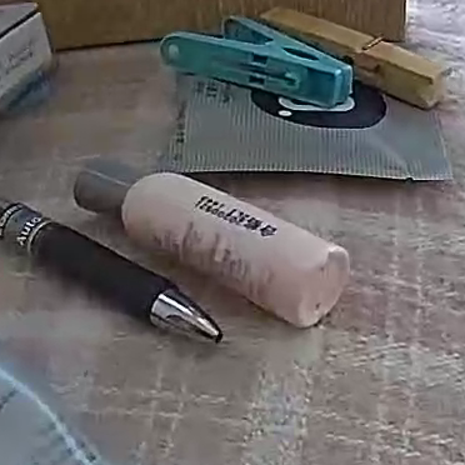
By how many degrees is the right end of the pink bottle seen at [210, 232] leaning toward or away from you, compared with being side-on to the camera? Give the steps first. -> Ends: right [335, 302]; left [80, 171]
Axis, left to right (right, down, forward): [0.74, 0.40, -0.54]
Result: 36° toward me
